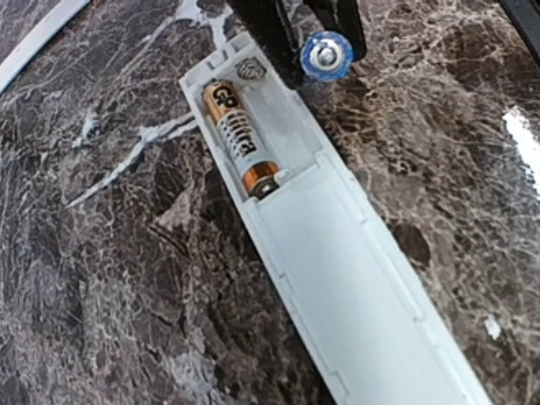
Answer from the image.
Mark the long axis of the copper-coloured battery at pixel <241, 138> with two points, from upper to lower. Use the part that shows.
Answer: <213, 82> and <268, 195>
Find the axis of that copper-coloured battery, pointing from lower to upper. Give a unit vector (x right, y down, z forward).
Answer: (-0.38, -0.76, 0.52)
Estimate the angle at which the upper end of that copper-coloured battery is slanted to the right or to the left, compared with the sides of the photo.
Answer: 26 degrees to the left.
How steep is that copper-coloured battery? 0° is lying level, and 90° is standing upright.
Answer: 0 degrees.
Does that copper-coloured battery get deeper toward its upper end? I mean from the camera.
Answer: Yes.
